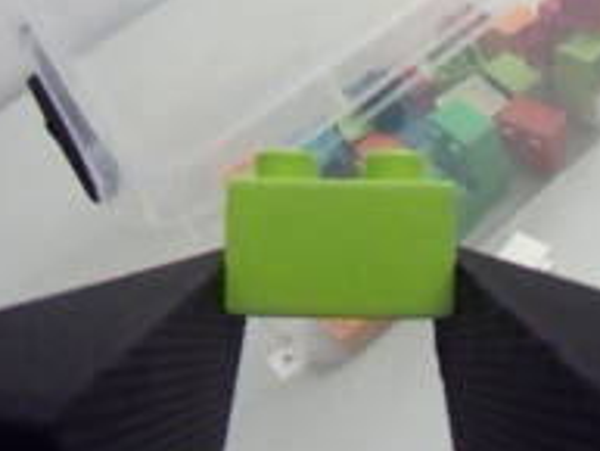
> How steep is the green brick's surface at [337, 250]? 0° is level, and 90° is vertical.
41 deg.
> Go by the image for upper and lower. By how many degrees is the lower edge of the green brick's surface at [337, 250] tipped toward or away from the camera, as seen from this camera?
Away from the camera by 3 deg.
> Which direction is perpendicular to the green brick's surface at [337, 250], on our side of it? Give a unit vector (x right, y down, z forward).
(-0.04, 0.02, -1.00)
